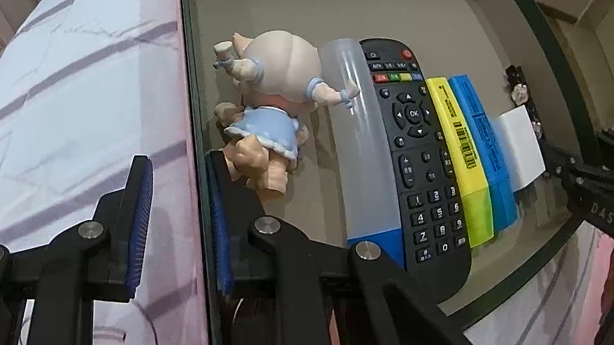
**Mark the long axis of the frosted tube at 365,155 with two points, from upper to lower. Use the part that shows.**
340,38 and 374,273

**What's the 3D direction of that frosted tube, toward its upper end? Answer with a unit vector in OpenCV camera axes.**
(-0.10, -0.96, 0.24)

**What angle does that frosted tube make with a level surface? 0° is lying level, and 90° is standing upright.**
1°

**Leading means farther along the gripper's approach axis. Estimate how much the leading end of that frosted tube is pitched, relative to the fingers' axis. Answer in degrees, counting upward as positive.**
44

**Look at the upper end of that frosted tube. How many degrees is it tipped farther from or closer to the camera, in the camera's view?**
farther by 17°

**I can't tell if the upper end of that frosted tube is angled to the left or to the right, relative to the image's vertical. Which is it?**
left

